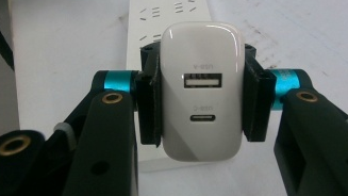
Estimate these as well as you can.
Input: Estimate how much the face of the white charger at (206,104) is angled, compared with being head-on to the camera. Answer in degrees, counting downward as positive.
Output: 12
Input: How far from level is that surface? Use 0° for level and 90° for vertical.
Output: 40°
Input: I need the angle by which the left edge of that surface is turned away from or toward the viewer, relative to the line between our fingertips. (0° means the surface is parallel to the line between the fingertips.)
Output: away by 3°
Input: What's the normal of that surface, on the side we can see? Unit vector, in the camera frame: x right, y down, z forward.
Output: x=-0.06, y=0.18, z=-0.98
